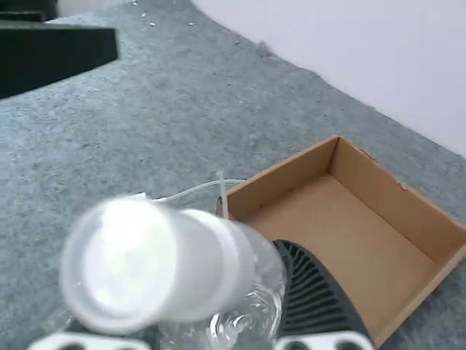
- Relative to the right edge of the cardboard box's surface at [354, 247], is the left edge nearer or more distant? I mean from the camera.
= nearer
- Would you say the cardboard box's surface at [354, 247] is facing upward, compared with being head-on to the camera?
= yes
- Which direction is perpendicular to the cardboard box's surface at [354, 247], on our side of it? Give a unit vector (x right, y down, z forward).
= x=0.08, y=-0.66, z=-0.75
